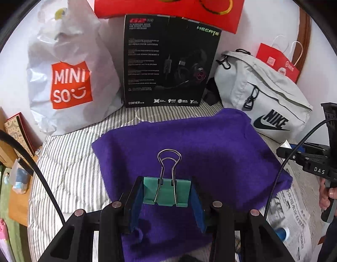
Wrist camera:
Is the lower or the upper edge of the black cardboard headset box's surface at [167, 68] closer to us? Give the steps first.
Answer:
Normal (right, down, forward): (0.22, 0.71, -0.67)
Result: the upper edge
